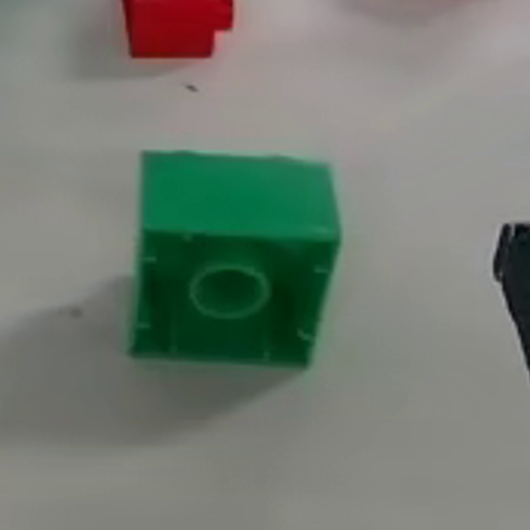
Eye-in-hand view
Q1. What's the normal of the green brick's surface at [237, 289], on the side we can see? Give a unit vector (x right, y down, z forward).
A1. x=0.01, y=0.67, z=-0.74

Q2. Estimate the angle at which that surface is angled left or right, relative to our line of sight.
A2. 0 degrees

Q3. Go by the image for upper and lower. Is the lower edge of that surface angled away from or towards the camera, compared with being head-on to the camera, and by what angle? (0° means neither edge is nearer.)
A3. 43 degrees away

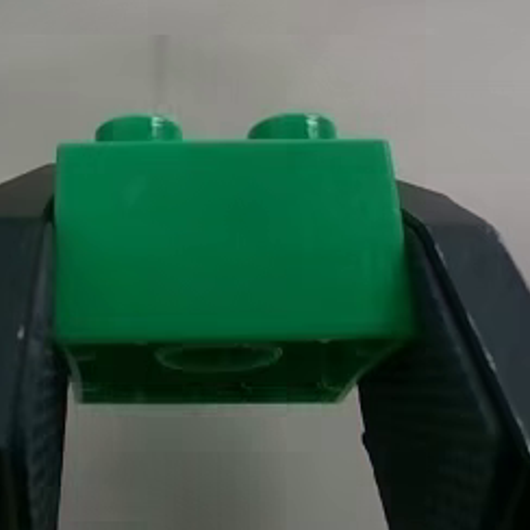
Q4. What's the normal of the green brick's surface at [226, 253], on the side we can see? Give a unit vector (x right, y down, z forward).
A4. x=0.07, y=-0.24, z=-0.97

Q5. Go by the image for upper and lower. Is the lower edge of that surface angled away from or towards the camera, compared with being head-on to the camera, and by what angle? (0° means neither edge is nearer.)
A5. 15 degrees towards

